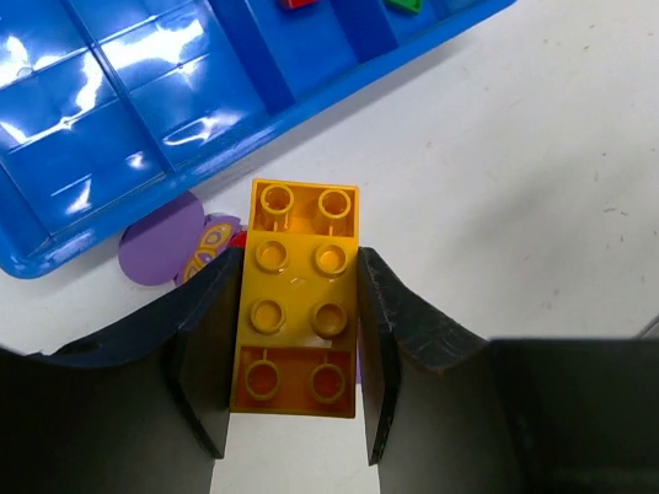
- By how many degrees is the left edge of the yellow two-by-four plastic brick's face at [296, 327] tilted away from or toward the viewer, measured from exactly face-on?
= Toward by 2°
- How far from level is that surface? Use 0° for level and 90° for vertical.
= 27°
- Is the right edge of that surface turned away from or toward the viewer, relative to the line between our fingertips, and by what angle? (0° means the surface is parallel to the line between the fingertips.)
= Away by 5°
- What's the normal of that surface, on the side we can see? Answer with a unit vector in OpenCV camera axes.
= x=0.10, y=-0.19, z=-0.98
